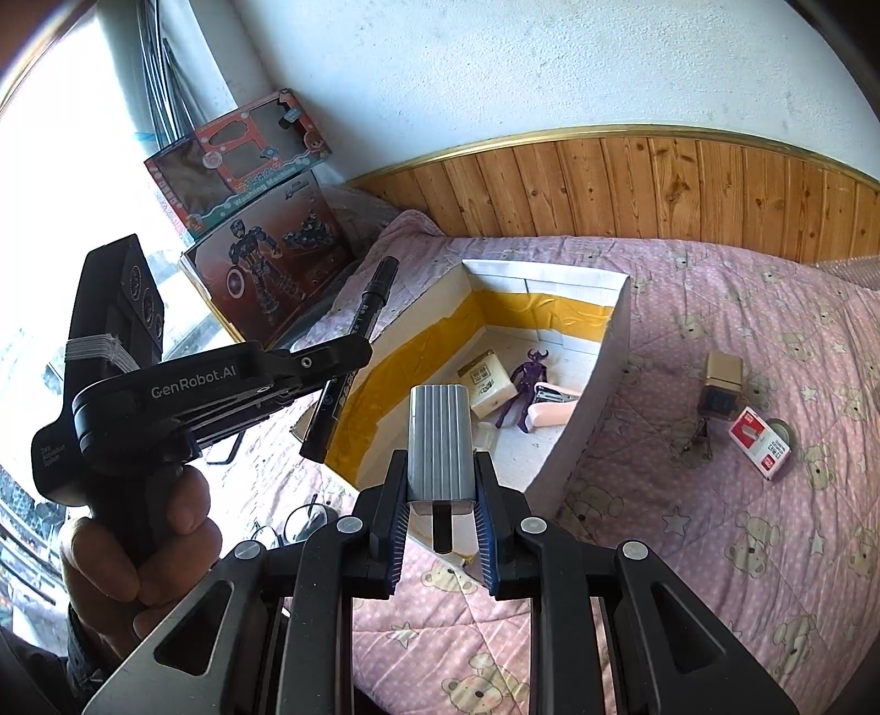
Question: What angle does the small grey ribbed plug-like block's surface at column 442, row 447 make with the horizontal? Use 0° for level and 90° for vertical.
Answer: 21 degrees

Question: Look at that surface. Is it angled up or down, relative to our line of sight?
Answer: up

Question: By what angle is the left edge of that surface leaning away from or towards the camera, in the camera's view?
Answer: away from the camera by 2 degrees

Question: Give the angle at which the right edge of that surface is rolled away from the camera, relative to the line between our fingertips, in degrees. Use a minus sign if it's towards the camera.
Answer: -2

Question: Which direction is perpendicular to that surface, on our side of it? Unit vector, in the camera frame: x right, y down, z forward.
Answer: (-0.03, -0.61, -0.79)

